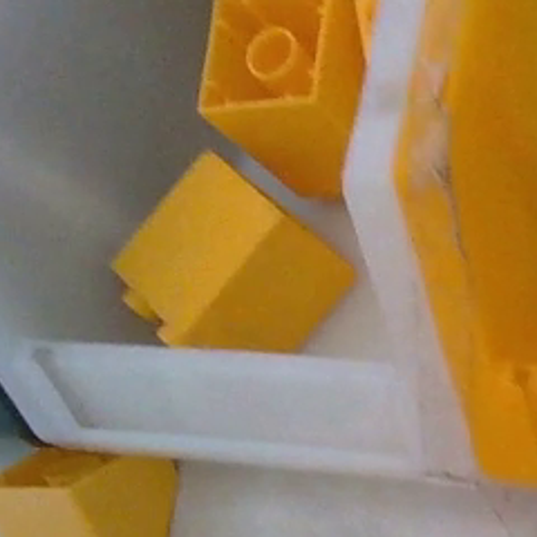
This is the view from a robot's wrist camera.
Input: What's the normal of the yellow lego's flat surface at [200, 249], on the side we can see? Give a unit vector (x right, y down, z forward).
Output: (-0.59, -0.38, -0.71)
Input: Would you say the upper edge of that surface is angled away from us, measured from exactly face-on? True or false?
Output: True.
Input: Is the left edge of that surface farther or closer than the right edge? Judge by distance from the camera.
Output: Farther.
